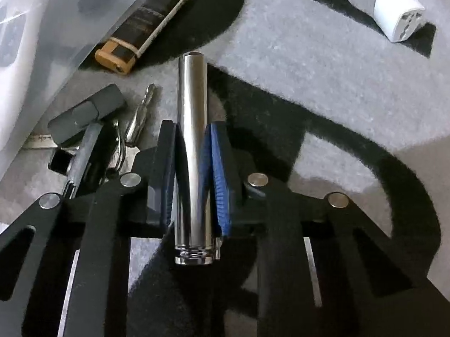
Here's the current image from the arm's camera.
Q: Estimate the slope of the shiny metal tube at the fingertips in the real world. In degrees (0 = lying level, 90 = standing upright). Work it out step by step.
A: Ends: upper (x=189, y=52); lower (x=195, y=265)
Axis, lower to upper (right, down, forward): (-0.08, -0.96, 0.27)
Up: (0.11, -0.25, -0.96)
Result: 2 degrees
